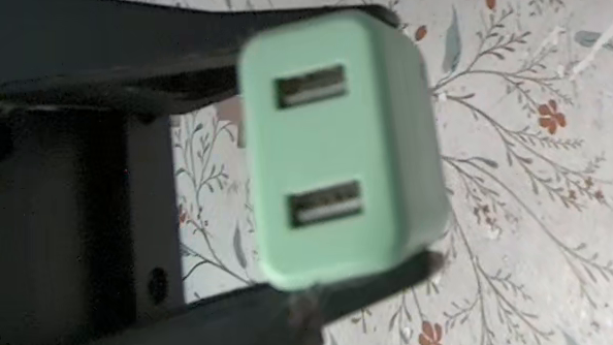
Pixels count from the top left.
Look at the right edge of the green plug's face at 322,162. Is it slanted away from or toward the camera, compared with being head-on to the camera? Toward
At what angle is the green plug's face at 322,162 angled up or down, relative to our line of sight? 1 degree down
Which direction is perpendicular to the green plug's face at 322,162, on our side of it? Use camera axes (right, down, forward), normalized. (-0.33, 0.02, -0.94)
